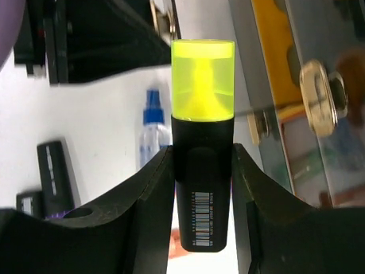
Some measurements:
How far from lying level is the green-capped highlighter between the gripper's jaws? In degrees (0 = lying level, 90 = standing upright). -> 29°
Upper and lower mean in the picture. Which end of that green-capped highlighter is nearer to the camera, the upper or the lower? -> Upper
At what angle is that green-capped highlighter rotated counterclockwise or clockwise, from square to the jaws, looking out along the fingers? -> CW by 3°
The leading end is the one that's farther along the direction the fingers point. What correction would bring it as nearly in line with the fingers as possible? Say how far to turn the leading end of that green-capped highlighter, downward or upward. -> Turn it down by 60°
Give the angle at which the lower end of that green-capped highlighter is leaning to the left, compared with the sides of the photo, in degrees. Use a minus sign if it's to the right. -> 1
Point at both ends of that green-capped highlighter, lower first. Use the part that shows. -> [201, 252] and [205, 40]
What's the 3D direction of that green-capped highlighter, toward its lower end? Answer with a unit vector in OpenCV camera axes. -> x=0.01, y=0.91, z=0.41
